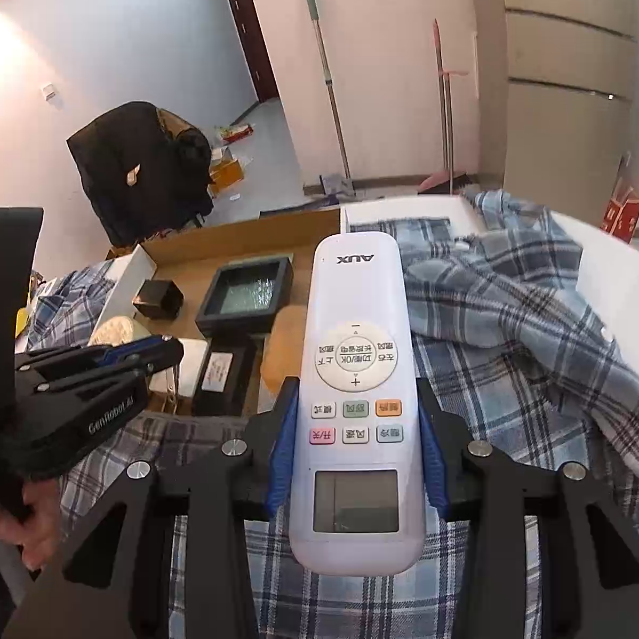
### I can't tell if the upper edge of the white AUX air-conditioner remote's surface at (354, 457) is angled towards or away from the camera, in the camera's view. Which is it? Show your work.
Normal (right, down, forward): [-0.21, -0.53, -0.82]
Result: away

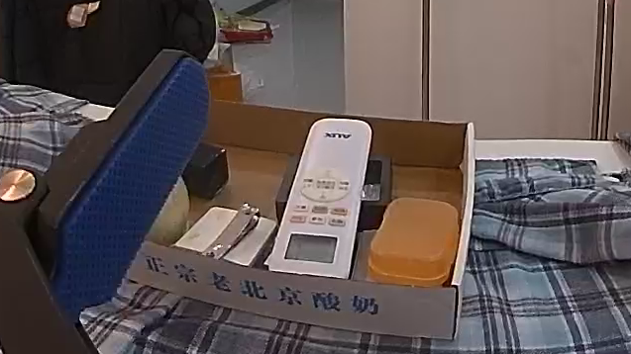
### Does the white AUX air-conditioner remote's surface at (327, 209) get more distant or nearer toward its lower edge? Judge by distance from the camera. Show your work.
Normal (right, down, forward): [-0.06, -0.75, -0.66]
Result: nearer

